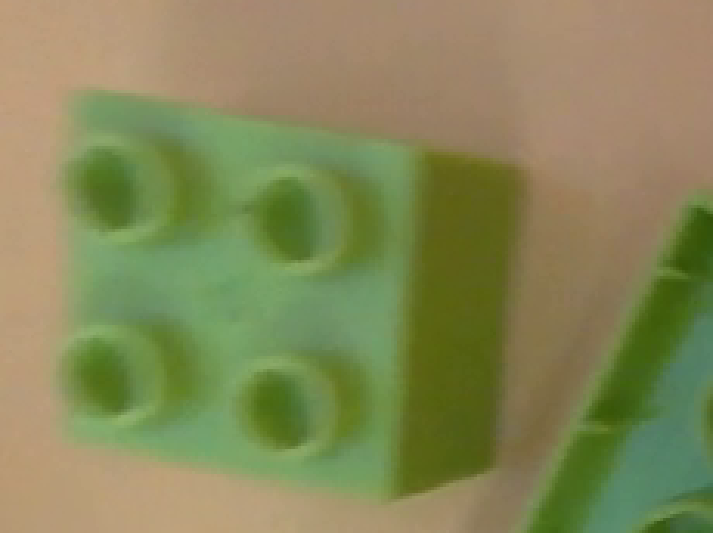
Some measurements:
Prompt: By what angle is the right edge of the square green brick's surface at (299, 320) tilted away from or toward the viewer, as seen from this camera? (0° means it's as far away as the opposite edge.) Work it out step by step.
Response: Normal (right, down, forward): x=-0.50, y=0.04, z=-0.86
Result: Toward the viewer by 32 deg.

